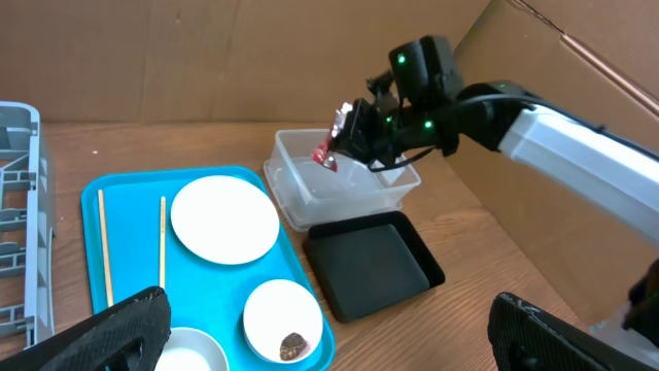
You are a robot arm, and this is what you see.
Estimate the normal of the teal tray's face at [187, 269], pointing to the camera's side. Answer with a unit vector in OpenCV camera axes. x=0.41, y=-0.64, z=-0.65
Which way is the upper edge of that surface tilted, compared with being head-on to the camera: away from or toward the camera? away
